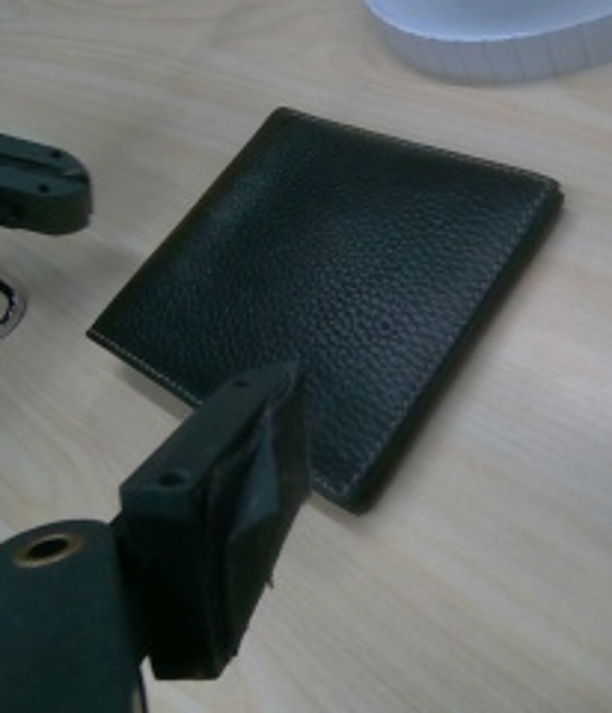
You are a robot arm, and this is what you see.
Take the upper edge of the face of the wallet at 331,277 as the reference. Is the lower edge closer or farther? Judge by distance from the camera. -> Closer.
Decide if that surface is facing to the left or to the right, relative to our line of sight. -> To the left.
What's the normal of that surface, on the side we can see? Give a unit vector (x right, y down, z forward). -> x=-0.52, y=-0.43, z=-0.74
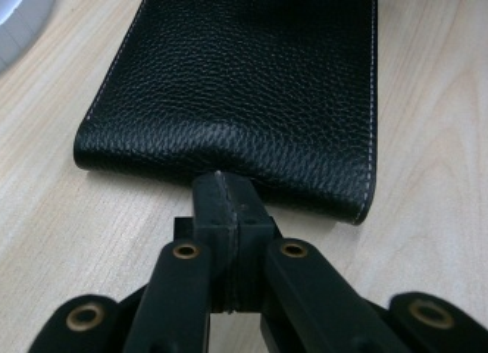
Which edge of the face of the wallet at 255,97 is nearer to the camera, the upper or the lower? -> The lower edge.
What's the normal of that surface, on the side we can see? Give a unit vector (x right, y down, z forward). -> x=0.09, y=-0.41, z=-0.91
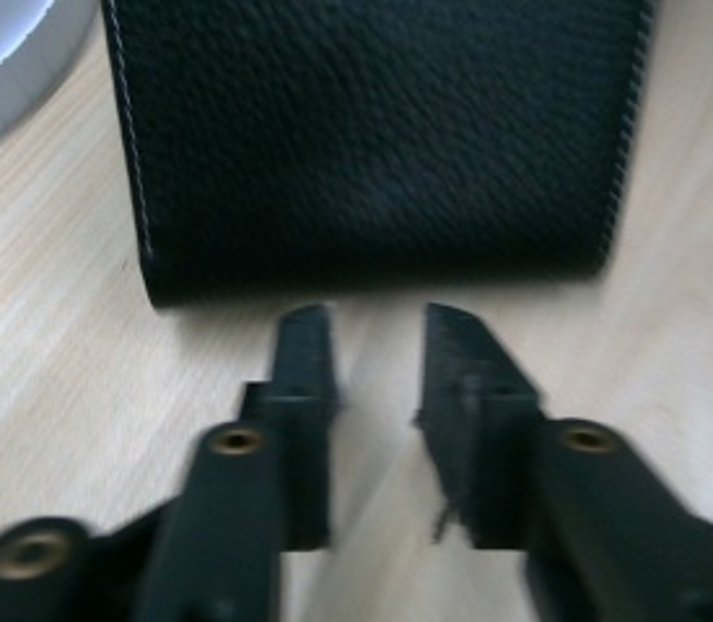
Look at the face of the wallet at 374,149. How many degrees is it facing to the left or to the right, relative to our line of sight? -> To the right by 8°.
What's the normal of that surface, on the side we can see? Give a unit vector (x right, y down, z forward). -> x=0.11, y=0.31, z=-0.95
